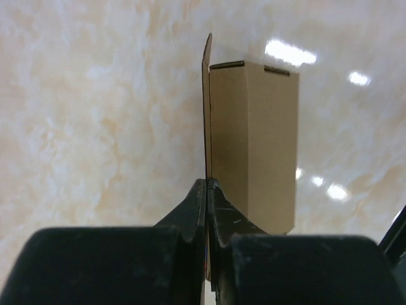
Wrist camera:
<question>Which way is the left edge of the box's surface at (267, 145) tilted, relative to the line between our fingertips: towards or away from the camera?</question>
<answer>towards</answer>
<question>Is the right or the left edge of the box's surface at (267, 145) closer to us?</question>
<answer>left</answer>
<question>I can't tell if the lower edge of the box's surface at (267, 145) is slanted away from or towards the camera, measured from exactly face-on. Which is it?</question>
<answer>away</answer>
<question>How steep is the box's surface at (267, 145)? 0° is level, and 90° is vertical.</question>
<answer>57°</answer>
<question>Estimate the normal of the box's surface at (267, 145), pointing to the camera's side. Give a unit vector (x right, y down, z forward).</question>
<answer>[0.73, 0.10, -0.68]</answer>
